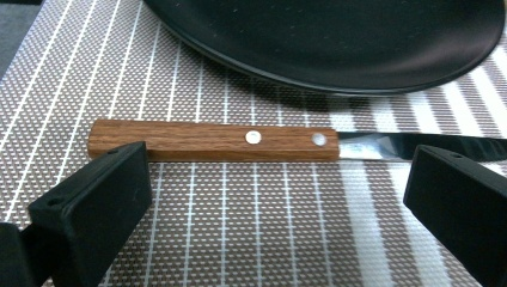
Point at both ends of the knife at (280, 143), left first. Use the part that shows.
(88, 139) and (506, 149)
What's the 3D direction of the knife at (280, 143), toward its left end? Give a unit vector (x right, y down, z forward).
(-0.98, -0.02, -0.19)
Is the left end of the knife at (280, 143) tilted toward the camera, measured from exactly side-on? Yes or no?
yes
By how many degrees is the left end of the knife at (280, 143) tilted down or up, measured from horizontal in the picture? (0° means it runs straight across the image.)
1 degree up
